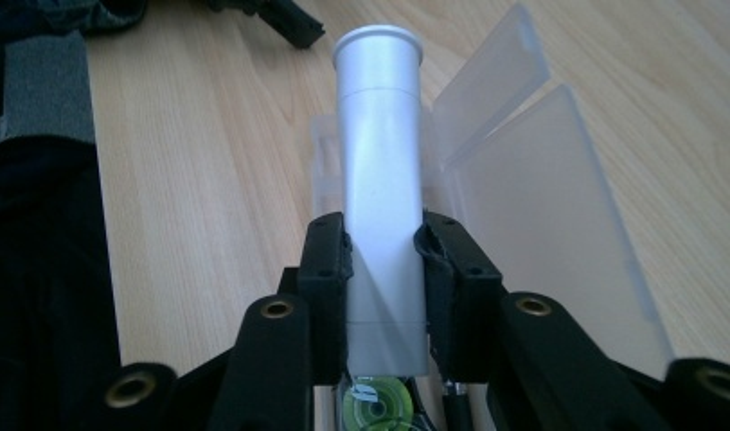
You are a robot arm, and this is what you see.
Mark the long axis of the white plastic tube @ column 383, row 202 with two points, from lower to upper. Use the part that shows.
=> column 388, row 374 and column 376, row 25
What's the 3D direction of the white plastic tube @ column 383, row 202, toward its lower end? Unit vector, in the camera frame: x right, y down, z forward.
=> [0.03, 0.98, -0.17]
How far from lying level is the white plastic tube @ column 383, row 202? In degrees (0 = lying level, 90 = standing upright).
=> 13°
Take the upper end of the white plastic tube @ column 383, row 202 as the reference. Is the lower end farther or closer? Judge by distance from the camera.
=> Closer
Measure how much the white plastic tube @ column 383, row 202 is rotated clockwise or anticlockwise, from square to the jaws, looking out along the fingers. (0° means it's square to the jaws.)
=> 1° anticlockwise
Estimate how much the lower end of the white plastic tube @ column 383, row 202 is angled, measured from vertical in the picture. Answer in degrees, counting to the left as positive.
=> -2
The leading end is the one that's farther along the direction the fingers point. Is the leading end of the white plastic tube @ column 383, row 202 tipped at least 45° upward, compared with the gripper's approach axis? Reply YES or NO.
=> YES
